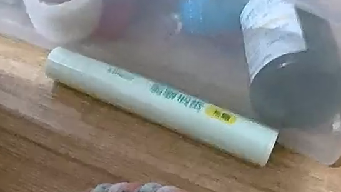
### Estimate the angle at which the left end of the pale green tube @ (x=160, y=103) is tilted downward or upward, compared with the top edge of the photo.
23° up

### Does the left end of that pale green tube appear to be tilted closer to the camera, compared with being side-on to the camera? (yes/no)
no

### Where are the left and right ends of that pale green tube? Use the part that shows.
(x=47, y=58) and (x=271, y=151)

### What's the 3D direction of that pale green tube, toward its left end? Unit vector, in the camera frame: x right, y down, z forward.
(-0.89, -0.36, 0.26)

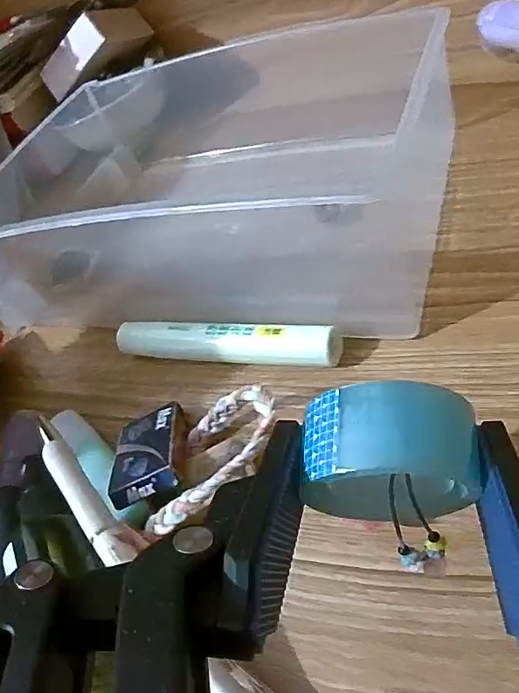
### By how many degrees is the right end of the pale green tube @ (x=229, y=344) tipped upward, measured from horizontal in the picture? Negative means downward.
-3

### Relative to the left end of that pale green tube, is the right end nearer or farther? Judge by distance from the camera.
nearer

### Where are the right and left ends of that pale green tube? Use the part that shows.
(x=342, y=348) and (x=116, y=338)

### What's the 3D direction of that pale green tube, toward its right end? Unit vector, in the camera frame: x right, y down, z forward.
(0.86, 0.03, -0.51)

